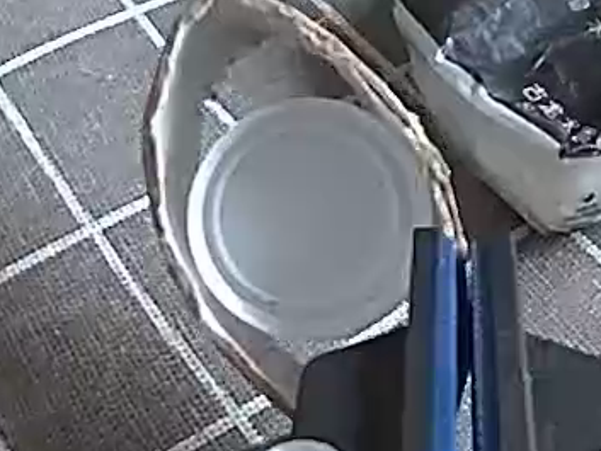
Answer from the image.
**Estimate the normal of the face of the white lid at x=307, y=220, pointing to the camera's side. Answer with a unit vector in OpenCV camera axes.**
(-0.16, 0.02, -0.99)

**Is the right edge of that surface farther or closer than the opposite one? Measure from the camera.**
closer

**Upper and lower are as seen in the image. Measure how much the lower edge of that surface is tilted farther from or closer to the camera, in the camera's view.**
farther by 1°

